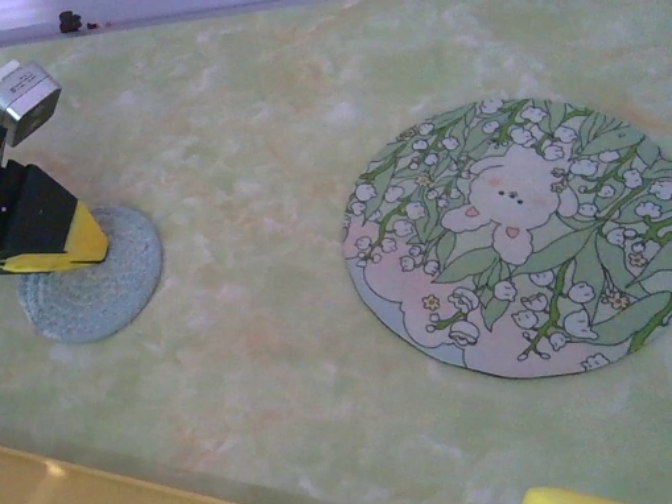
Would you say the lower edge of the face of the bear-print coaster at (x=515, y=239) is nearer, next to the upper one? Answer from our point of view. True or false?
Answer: True.
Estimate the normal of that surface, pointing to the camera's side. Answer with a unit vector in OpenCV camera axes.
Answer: x=-0.14, y=-0.51, z=-0.85
